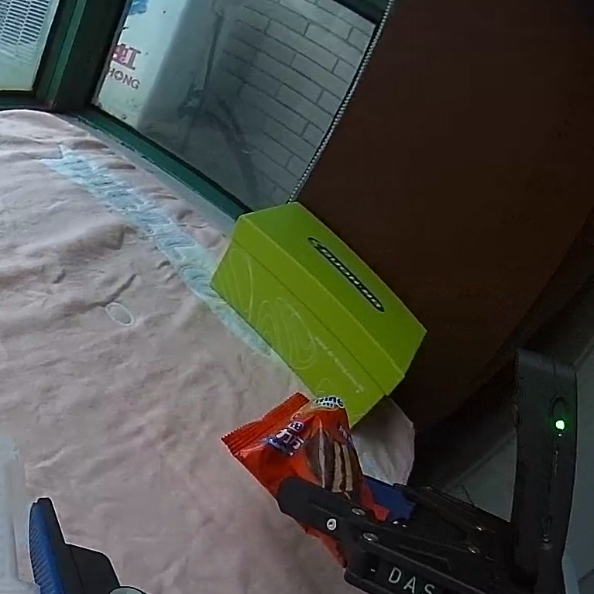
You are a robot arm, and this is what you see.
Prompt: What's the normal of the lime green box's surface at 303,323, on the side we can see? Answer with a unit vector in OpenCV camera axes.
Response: (-0.41, 0.23, -0.88)

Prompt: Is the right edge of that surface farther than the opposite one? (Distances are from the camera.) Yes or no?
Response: no

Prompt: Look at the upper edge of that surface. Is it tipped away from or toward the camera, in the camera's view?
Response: toward

